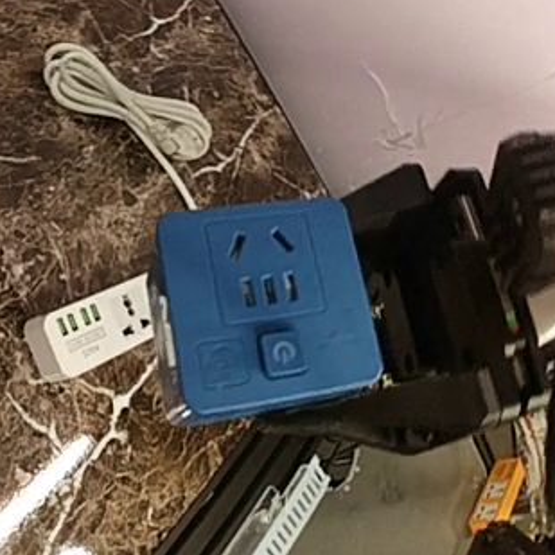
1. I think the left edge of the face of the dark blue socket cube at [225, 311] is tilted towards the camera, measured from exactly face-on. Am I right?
yep
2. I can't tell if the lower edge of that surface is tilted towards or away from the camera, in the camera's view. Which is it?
towards
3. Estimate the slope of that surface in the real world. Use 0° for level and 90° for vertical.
35°
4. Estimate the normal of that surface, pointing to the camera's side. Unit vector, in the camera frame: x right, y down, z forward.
x=0.24, y=-0.28, z=-0.93
